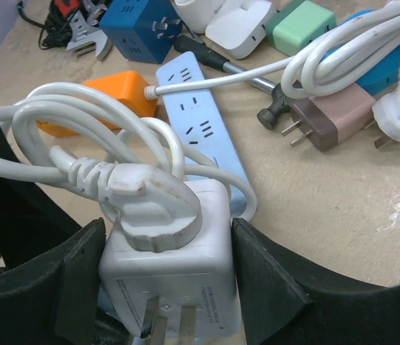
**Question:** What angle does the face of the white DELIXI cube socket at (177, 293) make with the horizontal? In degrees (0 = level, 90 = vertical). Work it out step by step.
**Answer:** Normal (right, down, forward): x=0.00, y=0.52, z=-0.85
Up: x=-0.38, y=-0.40, z=-0.84
Result: 60 deg

